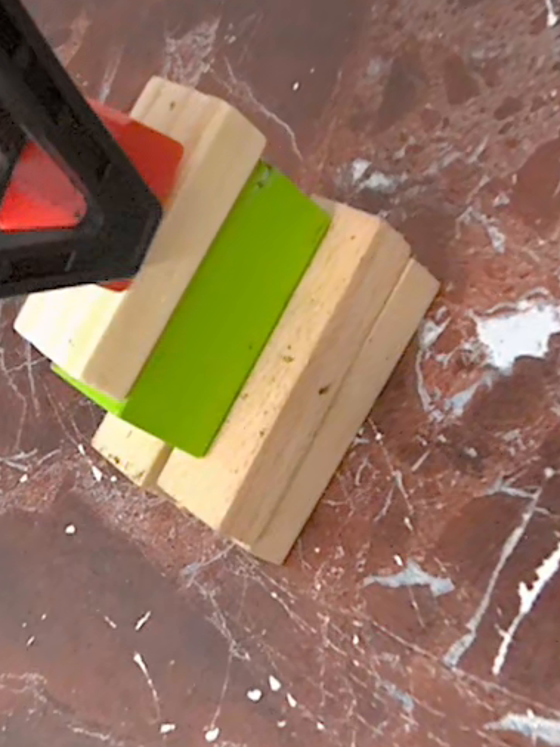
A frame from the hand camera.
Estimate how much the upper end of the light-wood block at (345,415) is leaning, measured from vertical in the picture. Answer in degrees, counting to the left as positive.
-29

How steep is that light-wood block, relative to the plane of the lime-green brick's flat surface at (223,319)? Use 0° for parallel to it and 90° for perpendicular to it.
1°

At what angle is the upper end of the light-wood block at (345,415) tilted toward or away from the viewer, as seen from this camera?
1° away

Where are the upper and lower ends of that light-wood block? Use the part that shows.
(426,268) and (264,561)

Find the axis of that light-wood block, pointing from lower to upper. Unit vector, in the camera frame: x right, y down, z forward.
[0.51, -0.86, 0.02]

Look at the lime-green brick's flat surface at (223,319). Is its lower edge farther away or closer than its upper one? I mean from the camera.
Farther away

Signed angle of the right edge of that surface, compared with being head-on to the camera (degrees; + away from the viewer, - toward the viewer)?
39

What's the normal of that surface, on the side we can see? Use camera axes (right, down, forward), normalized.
[0.64, 0.35, -0.69]

